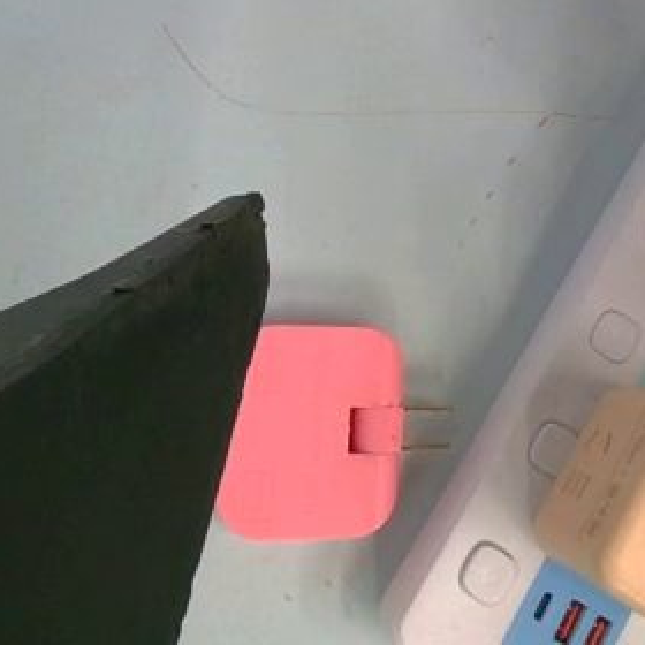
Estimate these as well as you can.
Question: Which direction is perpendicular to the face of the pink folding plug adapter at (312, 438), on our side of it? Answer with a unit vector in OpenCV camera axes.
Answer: (0.12, -0.03, -0.99)

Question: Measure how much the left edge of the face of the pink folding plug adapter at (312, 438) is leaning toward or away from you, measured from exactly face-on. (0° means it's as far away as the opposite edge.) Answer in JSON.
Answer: {"direction": "toward", "degrees": 6}

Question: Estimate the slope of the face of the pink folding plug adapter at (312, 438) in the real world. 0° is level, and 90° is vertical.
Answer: 2°

